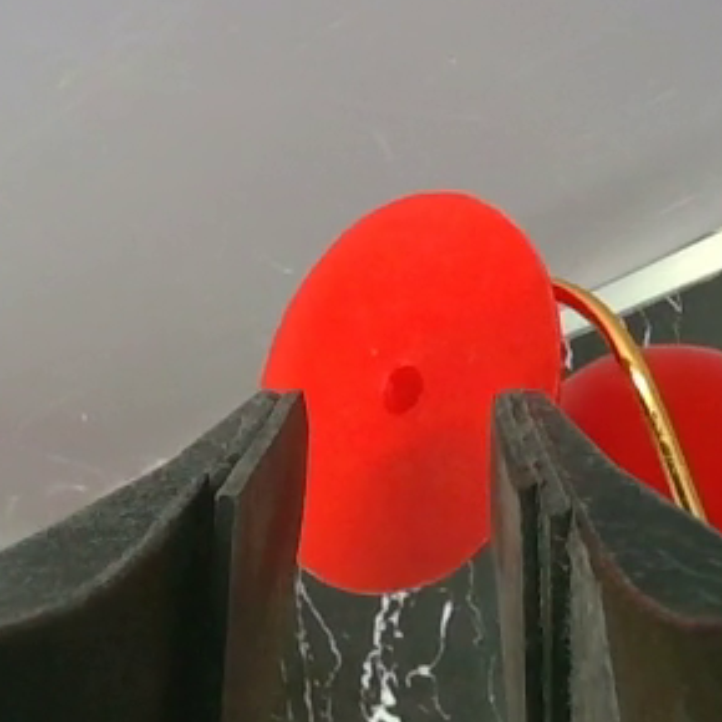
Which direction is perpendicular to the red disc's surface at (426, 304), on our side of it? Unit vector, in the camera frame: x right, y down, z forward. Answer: [-0.63, -0.19, -0.75]
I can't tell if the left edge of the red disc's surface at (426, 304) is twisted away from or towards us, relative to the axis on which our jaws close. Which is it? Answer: away
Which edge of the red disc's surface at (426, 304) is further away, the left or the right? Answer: left
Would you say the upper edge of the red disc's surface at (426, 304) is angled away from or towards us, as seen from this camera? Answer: away
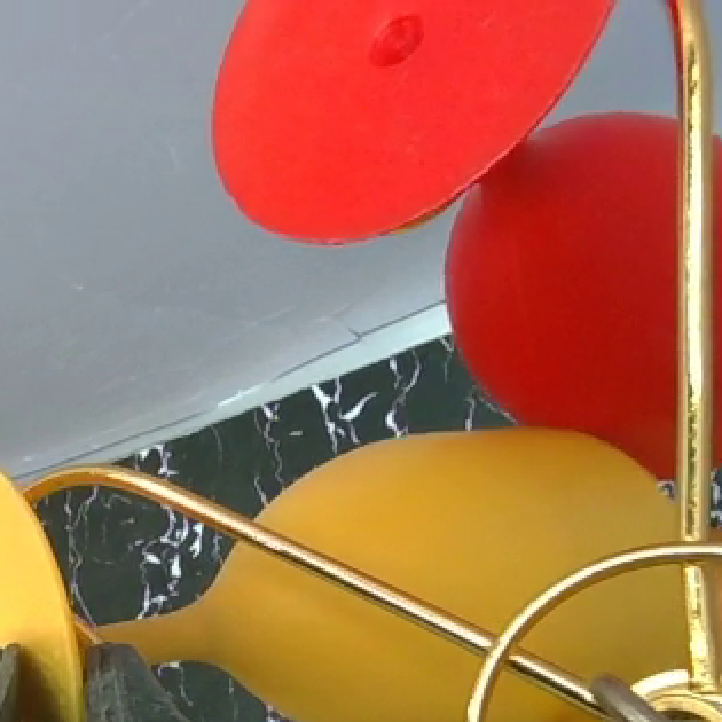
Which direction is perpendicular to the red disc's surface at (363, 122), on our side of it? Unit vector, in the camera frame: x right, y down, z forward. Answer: [-0.52, -0.37, -0.77]
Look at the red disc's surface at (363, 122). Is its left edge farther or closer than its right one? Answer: farther
